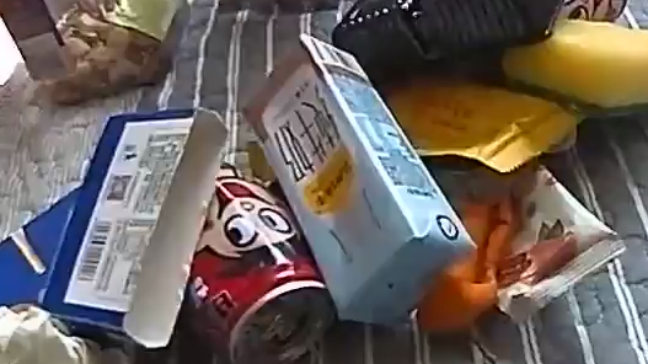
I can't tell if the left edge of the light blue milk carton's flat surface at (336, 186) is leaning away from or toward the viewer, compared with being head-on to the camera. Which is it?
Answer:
Away
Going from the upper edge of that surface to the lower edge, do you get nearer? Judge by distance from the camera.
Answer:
Yes
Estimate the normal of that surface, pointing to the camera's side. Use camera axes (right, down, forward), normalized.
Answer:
[-0.72, -0.22, -0.66]
